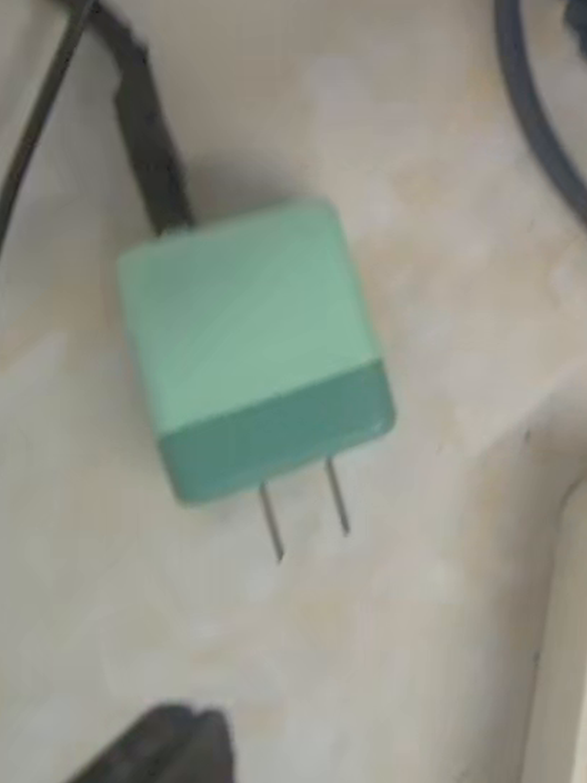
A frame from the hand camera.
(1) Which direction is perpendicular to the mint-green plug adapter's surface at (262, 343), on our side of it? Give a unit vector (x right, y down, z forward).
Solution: x=0.03, y=0.01, z=-1.00
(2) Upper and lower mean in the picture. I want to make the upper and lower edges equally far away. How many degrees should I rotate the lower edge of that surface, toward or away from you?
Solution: Turn it away from me by 2°
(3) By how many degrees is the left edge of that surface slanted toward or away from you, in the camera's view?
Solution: 0°
